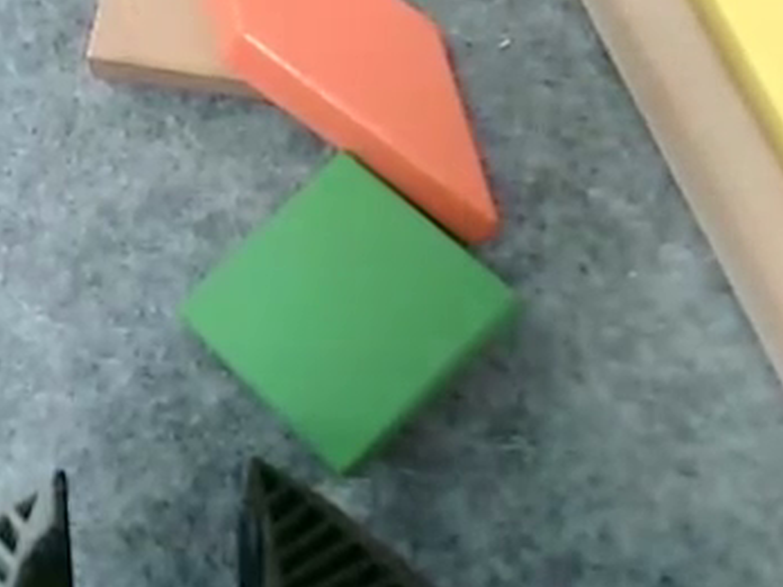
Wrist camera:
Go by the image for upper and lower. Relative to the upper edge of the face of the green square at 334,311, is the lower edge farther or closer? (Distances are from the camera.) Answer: Closer
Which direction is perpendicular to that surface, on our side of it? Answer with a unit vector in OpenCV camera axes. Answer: [0.11, -0.23, -0.97]
